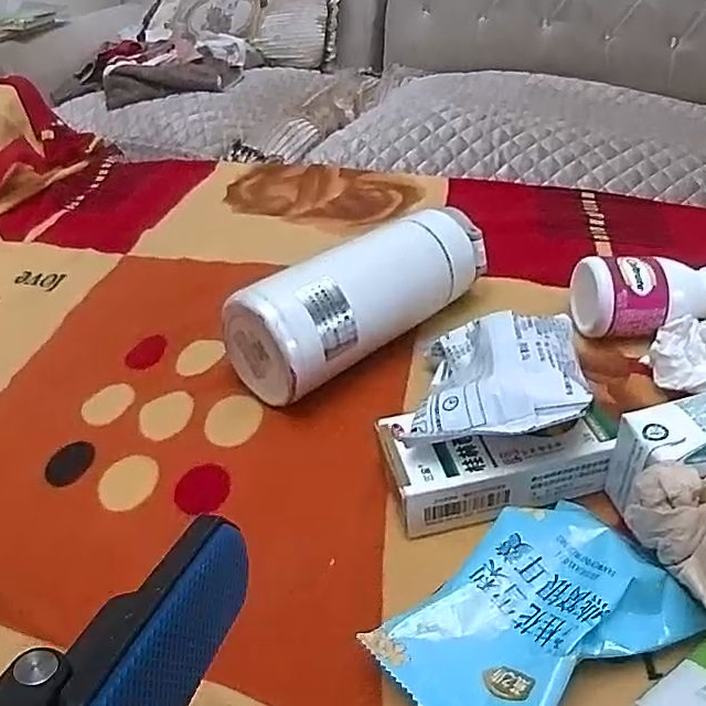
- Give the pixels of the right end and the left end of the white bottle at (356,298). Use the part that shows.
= (480,231) and (234,368)
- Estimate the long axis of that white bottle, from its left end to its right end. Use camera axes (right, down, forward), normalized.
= (0.71, -0.44, 0.55)
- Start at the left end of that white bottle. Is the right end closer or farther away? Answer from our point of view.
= Farther away
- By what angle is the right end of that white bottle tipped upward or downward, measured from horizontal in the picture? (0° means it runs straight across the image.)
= Up by 29°
